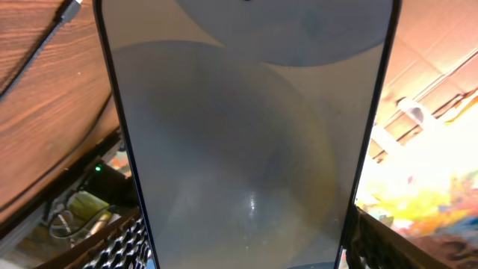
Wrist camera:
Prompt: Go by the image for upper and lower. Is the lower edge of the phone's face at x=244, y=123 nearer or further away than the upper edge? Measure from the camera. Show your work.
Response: Normal (right, down, forward): [0.00, 0.43, -0.90]
Result: further away

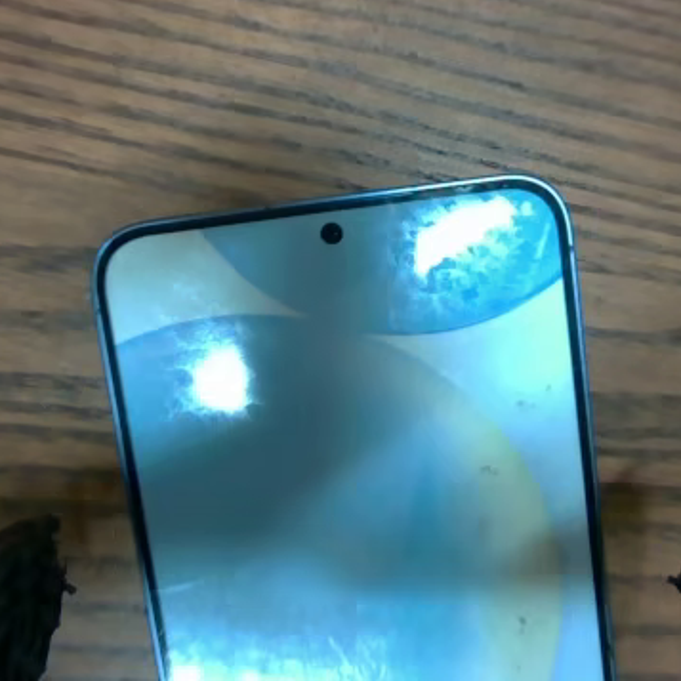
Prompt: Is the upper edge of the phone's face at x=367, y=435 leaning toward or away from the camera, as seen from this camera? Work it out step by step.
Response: Normal (right, down, forward): [0.02, 0.08, -1.00]
Result: toward the camera

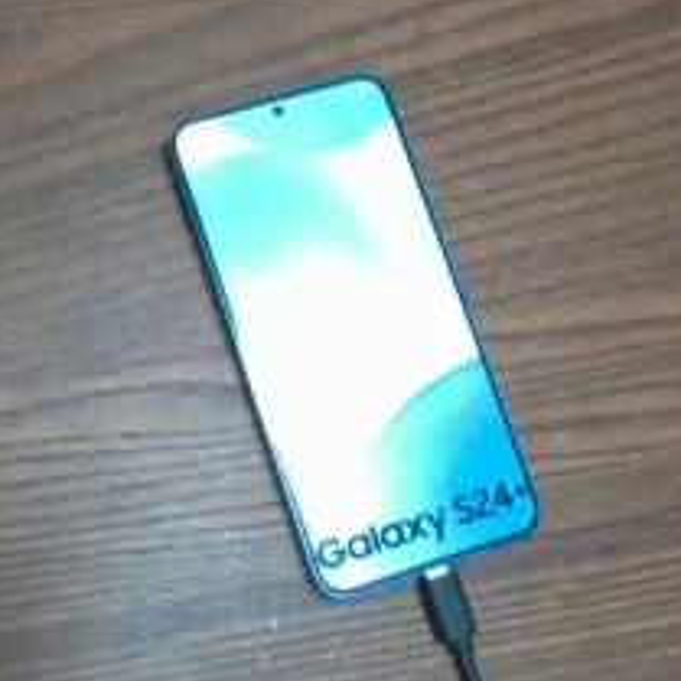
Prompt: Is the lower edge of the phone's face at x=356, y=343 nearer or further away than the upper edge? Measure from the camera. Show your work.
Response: Normal (right, down, forward): [0.24, -0.24, -0.94]
Result: nearer

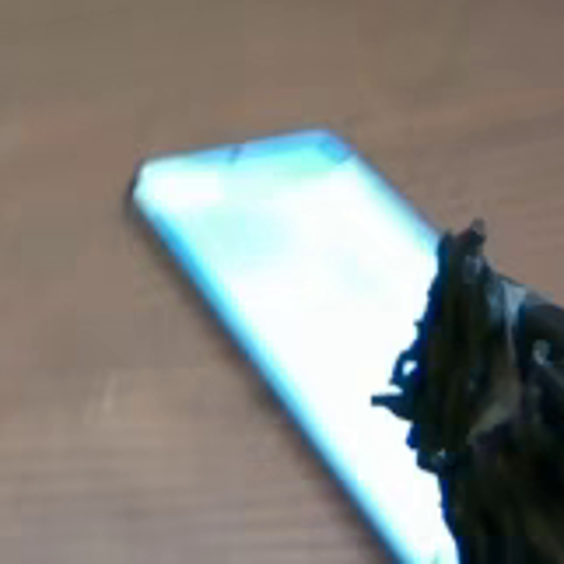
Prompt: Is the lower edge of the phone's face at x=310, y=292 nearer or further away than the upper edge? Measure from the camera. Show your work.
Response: Normal (right, down, forward): [0.18, -0.71, -0.68]
Result: nearer

